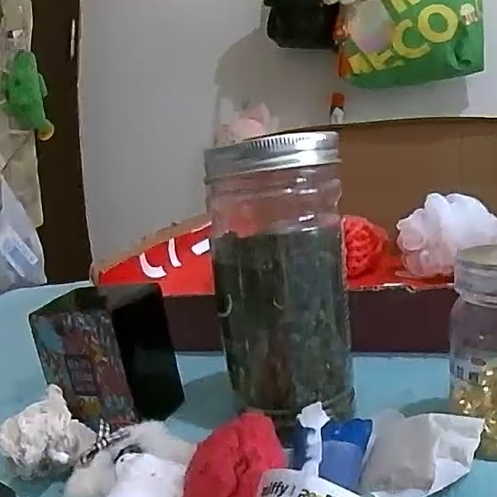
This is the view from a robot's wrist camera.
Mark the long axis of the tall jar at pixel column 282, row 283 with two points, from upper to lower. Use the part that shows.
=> column 273, row 135 and column 300, row 431
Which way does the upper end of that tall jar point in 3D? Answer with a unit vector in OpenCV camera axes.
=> [-0.11, -0.98, -0.15]
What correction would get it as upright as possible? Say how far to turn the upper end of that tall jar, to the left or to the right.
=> turn it to the left by 1°
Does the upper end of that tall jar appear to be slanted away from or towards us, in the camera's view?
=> towards us
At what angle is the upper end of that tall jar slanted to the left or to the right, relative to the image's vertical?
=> to the left by 5°
